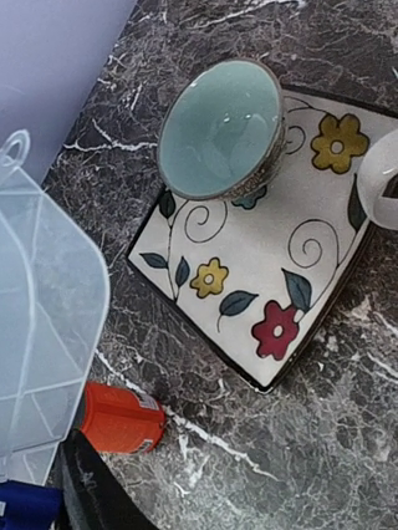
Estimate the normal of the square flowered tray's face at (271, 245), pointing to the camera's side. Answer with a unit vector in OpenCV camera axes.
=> [-0.60, -0.34, -0.73]
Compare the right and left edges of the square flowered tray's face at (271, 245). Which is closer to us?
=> right
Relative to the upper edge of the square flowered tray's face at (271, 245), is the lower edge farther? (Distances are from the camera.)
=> no
